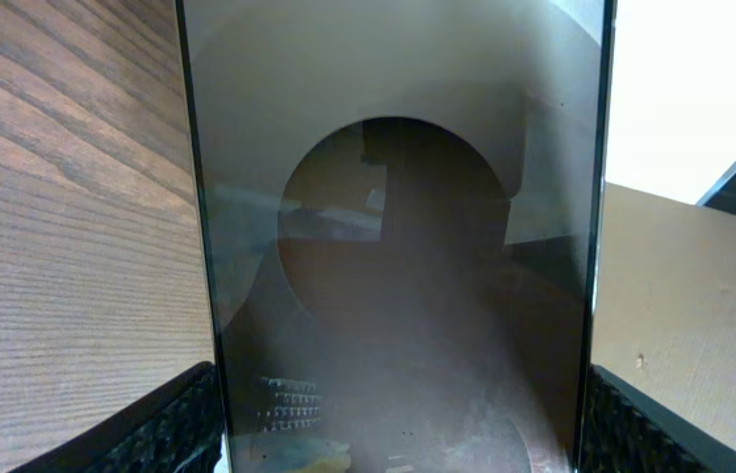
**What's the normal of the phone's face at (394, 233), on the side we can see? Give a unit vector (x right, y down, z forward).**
[-0.08, 0.17, -0.98]

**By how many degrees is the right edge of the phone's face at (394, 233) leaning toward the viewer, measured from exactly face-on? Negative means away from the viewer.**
1

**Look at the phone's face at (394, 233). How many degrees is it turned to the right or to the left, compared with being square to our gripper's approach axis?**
0 deg

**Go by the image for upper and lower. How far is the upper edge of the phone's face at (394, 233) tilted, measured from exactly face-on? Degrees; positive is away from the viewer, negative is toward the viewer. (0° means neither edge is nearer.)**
-10

